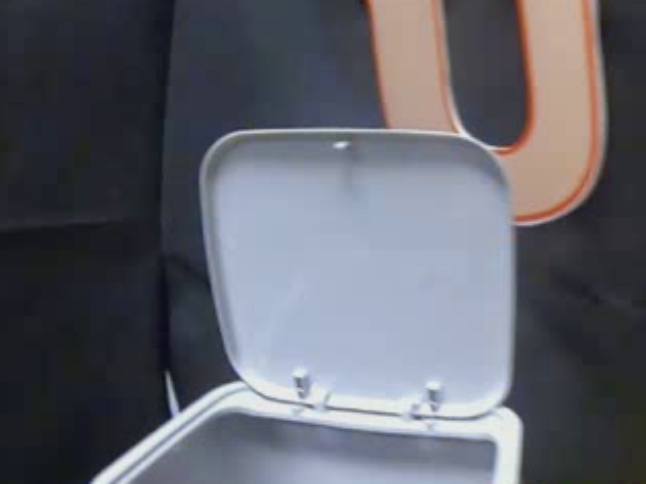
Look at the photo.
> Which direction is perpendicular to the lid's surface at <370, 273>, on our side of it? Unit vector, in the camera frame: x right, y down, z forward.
x=-0.36, y=0.20, z=-0.91
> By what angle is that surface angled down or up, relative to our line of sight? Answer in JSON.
{"direction": "down", "degrees": 15}
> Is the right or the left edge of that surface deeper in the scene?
The left edge.
